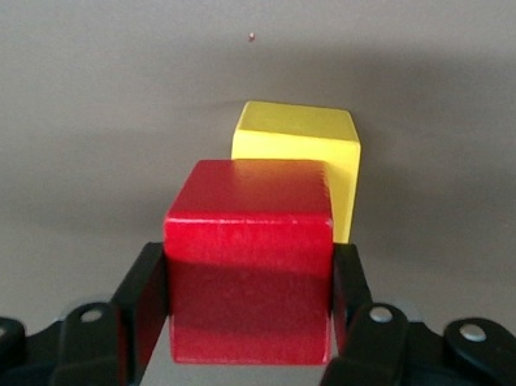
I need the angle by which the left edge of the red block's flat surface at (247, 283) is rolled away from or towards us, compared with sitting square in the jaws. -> 1 degree away from us
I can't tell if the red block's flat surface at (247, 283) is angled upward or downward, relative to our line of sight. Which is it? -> Downward
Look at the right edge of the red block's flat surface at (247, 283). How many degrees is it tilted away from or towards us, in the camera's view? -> 5 degrees towards us
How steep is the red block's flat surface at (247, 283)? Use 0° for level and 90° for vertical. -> 2 degrees
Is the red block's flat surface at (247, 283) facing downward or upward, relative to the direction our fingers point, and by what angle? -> 5 degrees downward
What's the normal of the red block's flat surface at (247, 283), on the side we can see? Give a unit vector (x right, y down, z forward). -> (-0.05, 0.38, -0.92)
